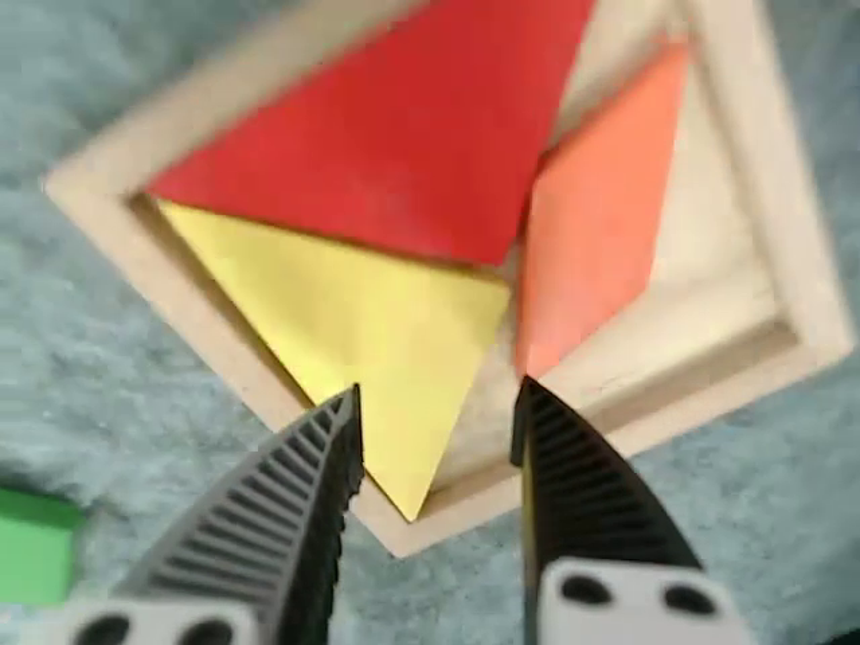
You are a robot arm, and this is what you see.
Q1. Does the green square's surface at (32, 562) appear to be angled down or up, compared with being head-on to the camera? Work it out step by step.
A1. Normal (right, down, forward): [0.08, 0.52, -0.85]
Result: Down.

